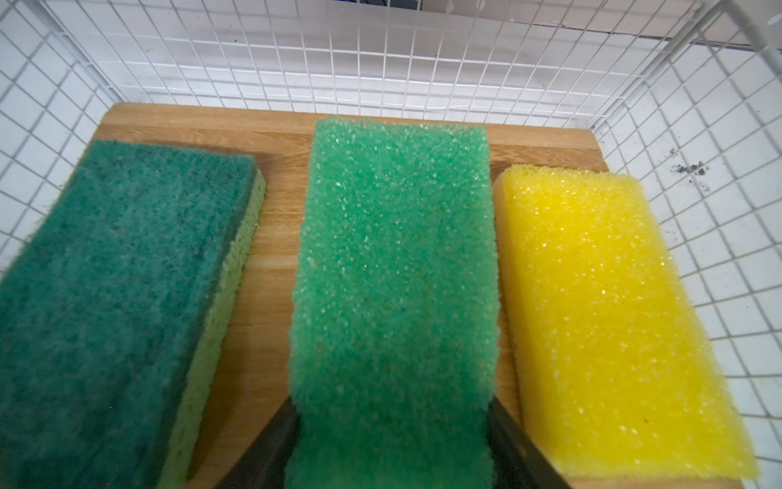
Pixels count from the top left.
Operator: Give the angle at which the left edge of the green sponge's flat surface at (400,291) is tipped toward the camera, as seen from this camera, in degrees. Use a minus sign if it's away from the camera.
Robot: 6
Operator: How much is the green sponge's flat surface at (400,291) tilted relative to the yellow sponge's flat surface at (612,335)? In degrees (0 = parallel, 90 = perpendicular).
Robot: 5°.
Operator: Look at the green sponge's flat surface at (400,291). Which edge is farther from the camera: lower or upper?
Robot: Upper.
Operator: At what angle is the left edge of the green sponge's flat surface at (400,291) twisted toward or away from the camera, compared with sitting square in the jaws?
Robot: Toward by 3°.
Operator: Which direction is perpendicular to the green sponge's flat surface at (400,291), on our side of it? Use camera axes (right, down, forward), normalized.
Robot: x=0.07, y=-0.32, z=-0.94
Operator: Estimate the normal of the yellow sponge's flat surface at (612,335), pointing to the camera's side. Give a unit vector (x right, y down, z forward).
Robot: x=0.06, y=-0.41, z=-0.91
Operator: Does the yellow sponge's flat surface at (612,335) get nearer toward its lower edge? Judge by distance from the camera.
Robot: Yes.
